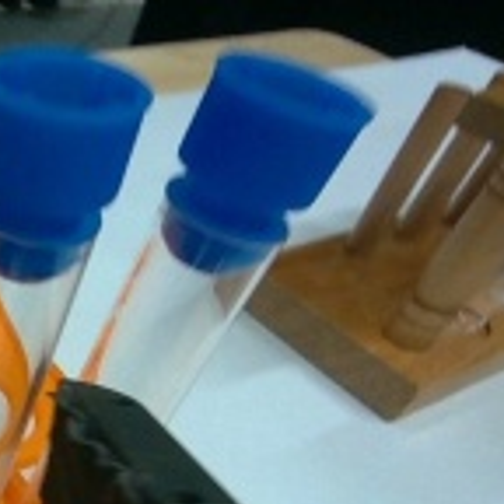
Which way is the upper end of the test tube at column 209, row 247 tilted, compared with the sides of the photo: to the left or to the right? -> right
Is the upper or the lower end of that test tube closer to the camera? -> upper
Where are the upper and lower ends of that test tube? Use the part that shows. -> column 308, row 67 and column 125, row 401
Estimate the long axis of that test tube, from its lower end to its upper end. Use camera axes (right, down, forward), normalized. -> (0.40, -0.75, -0.53)
